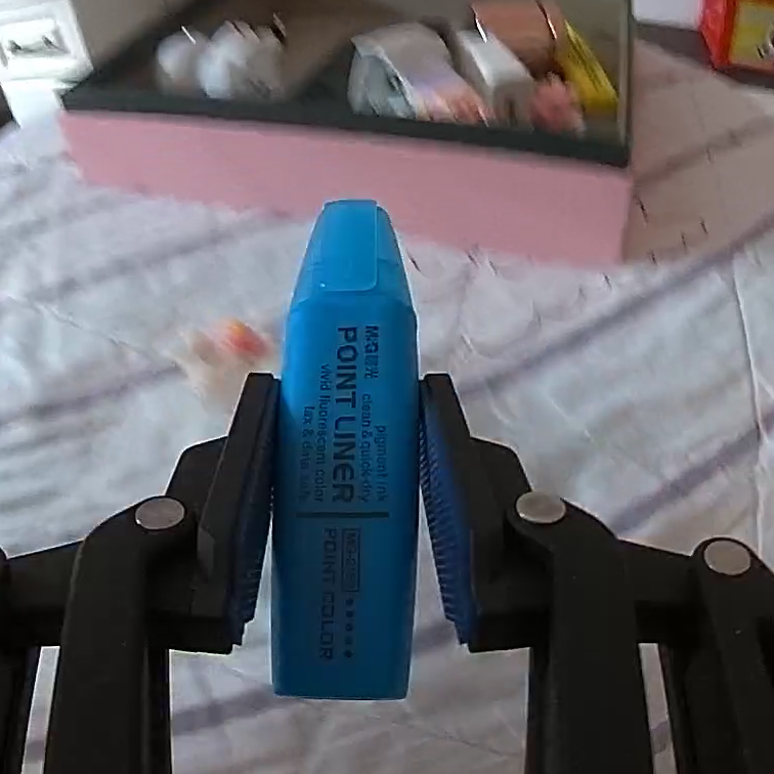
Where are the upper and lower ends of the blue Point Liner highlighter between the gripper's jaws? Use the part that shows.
363,200 and 334,699
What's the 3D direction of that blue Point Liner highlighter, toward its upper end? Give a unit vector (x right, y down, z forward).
x=0.02, y=-0.91, z=0.41
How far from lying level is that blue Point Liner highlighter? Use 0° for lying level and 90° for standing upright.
11°.
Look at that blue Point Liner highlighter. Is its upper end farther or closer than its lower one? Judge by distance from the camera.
Farther.
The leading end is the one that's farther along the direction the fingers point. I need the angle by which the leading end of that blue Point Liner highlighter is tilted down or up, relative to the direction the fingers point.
37° up.
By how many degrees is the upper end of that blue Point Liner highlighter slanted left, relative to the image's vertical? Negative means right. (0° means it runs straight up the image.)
-3
